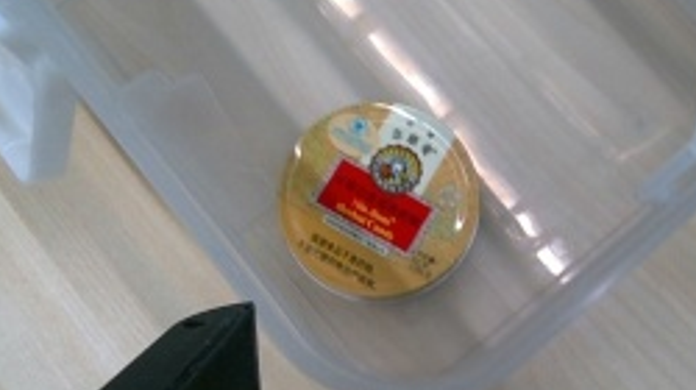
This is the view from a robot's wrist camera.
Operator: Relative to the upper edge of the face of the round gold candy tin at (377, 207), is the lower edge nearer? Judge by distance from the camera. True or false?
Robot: true
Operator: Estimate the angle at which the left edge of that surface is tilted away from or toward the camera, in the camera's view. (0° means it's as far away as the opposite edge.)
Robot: 2 deg away
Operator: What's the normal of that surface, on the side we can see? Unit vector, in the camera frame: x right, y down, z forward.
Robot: [-0.08, -0.30, -0.95]
